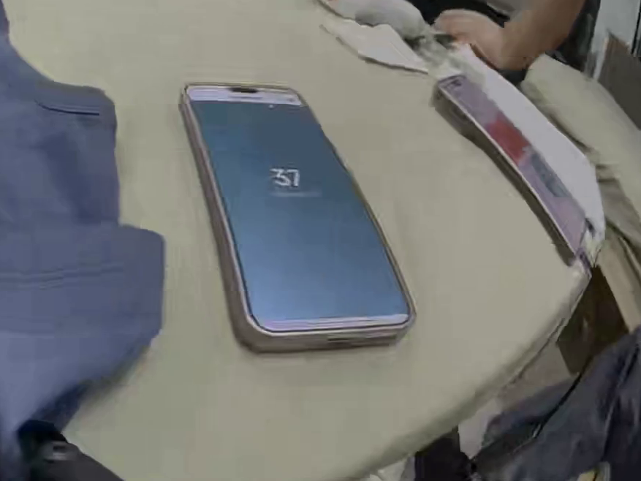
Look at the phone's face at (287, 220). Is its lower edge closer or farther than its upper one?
closer
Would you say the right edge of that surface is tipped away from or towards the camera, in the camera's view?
away
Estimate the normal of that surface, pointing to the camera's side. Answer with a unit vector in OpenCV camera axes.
(0.39, -0.65, -0.66)
